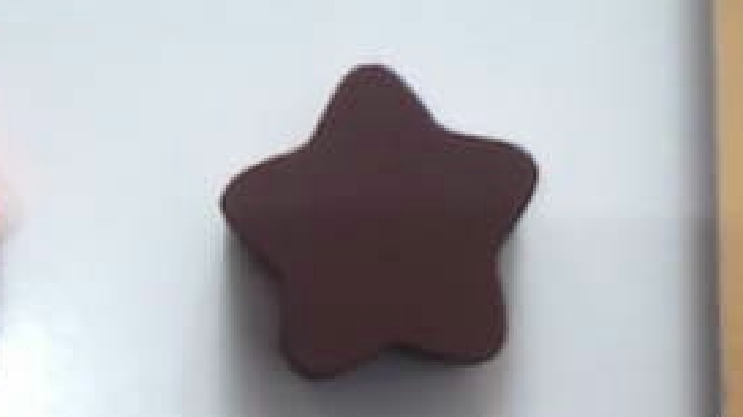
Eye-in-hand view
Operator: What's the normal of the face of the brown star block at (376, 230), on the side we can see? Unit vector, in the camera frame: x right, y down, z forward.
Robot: x=0.06, y=-0.08, z=-0.99
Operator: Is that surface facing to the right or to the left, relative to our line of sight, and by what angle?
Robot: right by 4°
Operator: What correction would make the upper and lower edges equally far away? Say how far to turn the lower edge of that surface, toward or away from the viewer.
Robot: turn it away from the viewer by 4°
